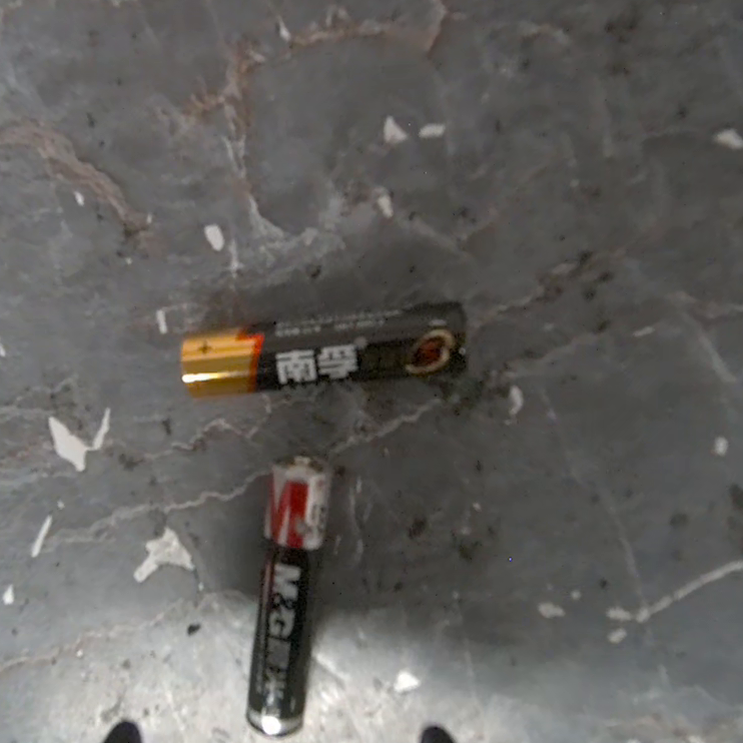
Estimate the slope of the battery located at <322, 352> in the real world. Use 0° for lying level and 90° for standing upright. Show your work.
Ends: left <181, 368>; right <467, 336>
Axis, right to left (right, down, forward): (-0.99, 0.10, 0.02)
Up: (-0.01, 0.15, -0.99)
Result: 0°

